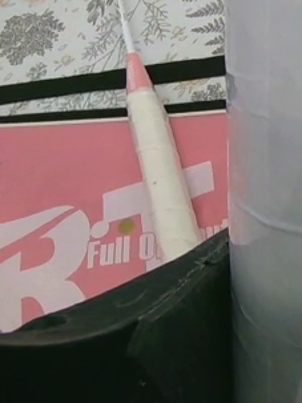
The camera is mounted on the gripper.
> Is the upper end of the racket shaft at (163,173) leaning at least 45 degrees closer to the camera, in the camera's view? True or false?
False.
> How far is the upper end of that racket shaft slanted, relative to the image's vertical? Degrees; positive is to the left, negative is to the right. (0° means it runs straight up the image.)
14
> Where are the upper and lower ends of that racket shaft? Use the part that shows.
(142,88) and (183,256)
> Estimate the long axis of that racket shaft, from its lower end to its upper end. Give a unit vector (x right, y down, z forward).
x=-0.19, y=-0.84, z=0.50
